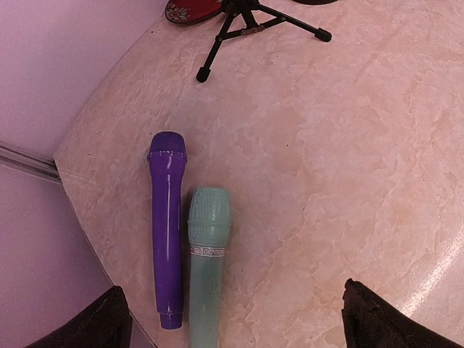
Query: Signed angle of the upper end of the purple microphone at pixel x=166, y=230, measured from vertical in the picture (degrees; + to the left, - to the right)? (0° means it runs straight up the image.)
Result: 1
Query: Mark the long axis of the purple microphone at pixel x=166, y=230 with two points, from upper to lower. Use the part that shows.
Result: x=167, y=131 and x=170, y=328
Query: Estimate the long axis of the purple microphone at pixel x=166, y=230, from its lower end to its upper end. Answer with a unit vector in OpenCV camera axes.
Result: x=-0.03, y=-0.98, z=0.20
